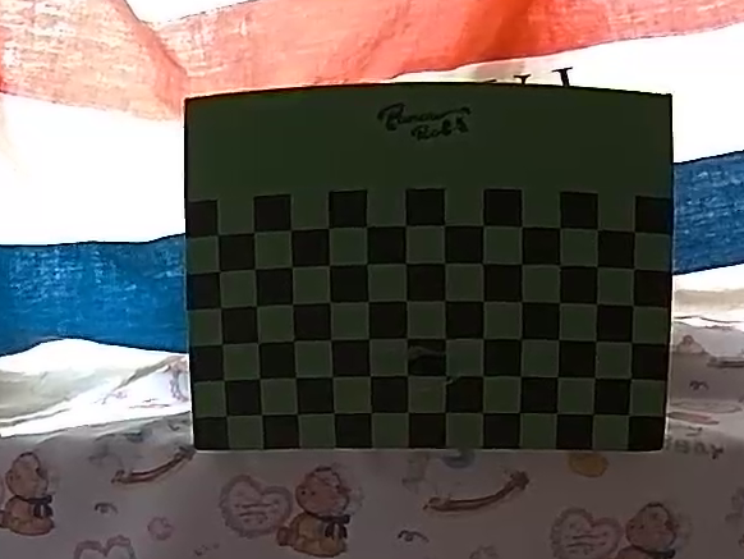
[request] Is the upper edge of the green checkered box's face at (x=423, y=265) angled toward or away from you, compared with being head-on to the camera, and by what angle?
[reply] 0°.
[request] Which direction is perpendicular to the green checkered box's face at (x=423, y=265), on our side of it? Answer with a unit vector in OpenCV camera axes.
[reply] (-0.09, 0.02, -1.00)
